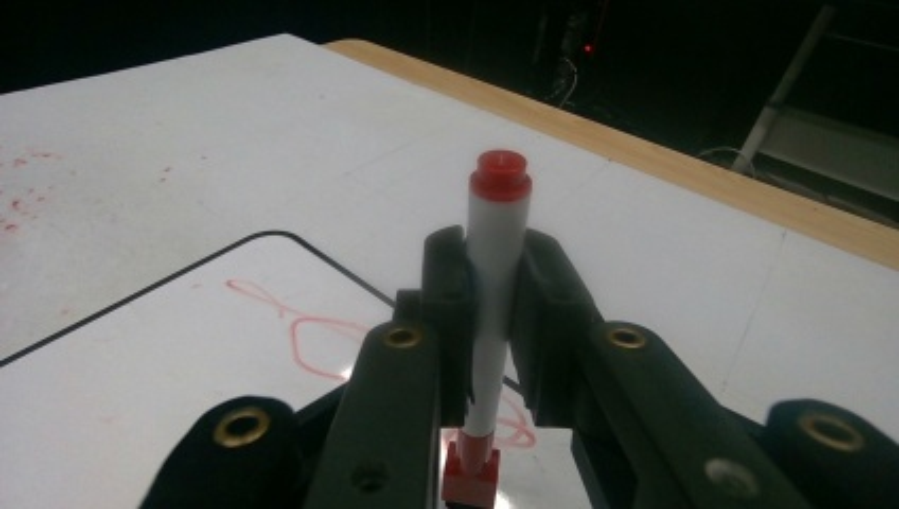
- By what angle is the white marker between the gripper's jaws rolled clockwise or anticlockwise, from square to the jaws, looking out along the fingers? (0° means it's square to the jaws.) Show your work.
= Ends: lower x=479, y=475; upper x=503, y=151
Axis, upper to lower (right, down, forward): x=-0.02, y=0.89, z=0.45
Fingers: x=-0.01, y=-0.31, z=0.95
Result: 1 degree clockwise
